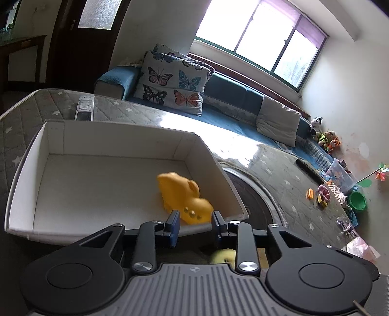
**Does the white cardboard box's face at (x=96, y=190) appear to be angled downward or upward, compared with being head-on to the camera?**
Up.

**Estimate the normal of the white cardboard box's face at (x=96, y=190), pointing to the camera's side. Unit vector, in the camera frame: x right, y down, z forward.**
x=0.38, y=-0.75, z=-0.55

